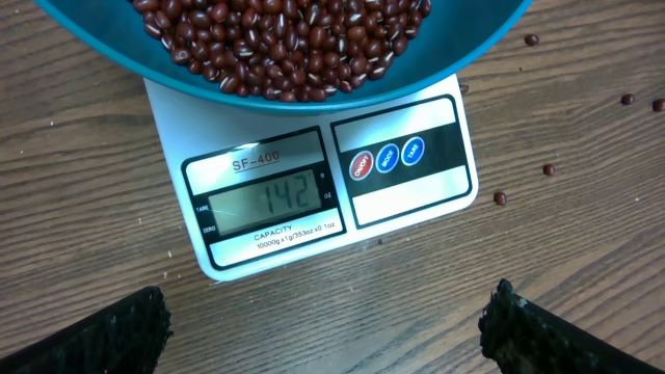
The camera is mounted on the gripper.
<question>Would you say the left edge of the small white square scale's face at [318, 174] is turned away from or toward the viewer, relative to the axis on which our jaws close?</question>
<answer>Toward.</answer>
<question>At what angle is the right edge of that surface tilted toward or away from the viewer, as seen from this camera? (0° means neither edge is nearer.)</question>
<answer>Away by 7 degrees.</answer>
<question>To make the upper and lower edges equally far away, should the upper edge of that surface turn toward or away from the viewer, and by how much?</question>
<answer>Turn it away from the viewer by 2 degrees.</answer>
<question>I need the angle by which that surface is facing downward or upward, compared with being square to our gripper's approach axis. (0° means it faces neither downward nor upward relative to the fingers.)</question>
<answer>Up by 22 degrees.</answer>
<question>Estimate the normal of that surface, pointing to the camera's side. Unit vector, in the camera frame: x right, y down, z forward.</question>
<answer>(0.17, 0.07, -0.98)</answer>
